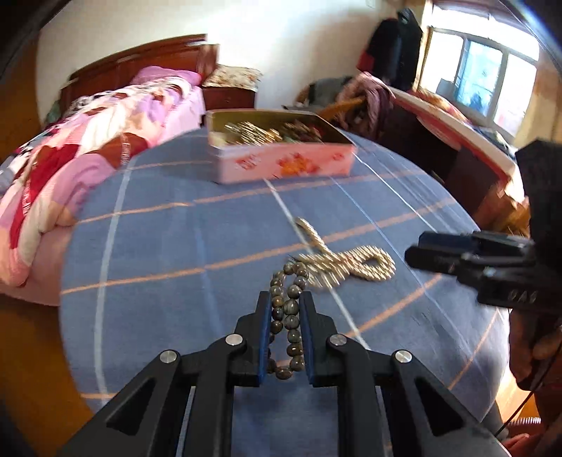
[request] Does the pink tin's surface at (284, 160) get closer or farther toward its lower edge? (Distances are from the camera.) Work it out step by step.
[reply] Normal (right, down, forward): [0.34, 0.67, -0.67]
Result: Farther.
